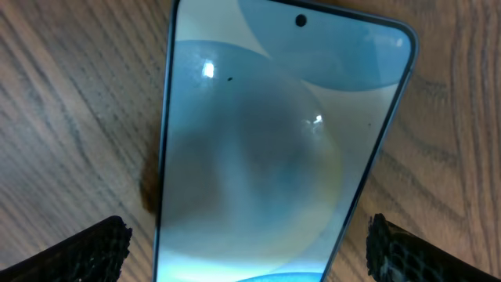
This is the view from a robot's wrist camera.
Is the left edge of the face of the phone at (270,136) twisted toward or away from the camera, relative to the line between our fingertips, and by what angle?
3° toward.

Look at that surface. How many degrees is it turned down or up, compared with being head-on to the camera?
19° down.

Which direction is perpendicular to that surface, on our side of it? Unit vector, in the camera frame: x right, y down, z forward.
x=0.04, y=0.33, z=-0.94

